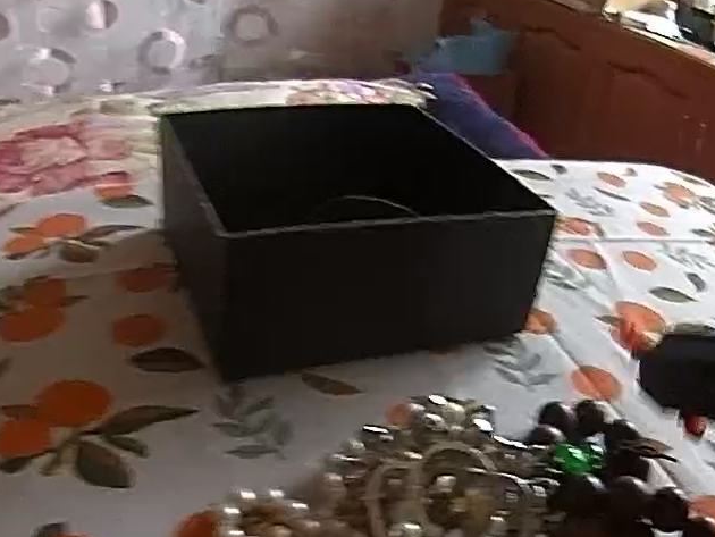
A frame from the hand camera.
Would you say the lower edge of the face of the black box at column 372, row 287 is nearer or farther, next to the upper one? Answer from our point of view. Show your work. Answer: Normal (right, down, forward): x=0.37, y=0.51, z=-0.77
Result: Farther
